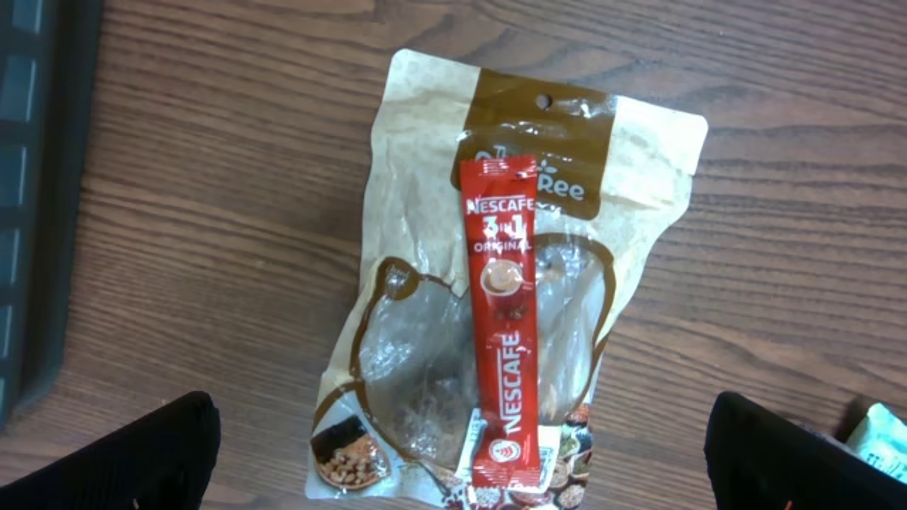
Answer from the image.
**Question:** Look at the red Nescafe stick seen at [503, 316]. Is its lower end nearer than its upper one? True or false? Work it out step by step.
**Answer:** Ends: lower [512, 488]; upper [494, 158]
Axis, upper to lower (right, down, forward): (0.07, 0.99, 0.12)
Result: false

